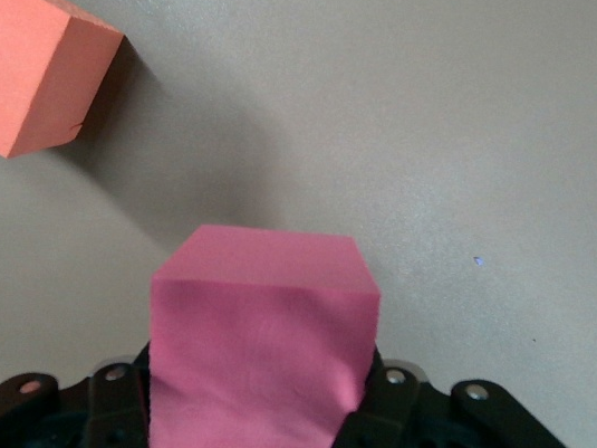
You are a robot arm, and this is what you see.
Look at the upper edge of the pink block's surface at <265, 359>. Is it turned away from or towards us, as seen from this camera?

Towards.

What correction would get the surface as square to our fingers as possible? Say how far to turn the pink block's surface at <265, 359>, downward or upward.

Turn it 4° up.

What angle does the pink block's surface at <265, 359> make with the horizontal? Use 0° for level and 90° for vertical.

3°.

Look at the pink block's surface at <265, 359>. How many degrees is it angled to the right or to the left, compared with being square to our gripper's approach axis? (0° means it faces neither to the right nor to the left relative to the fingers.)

1° right.

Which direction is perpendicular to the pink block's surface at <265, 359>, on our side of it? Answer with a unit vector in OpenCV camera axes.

x=0.03, y=0.25, z=-0.97

